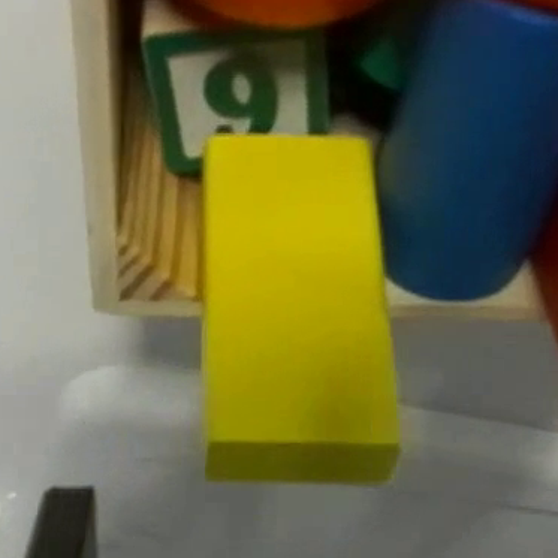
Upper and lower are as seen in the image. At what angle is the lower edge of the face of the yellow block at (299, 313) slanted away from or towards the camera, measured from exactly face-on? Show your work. Normal (right, down, forward): [0.03, -0.49, -0.87]
Result: 27 degrees towards.
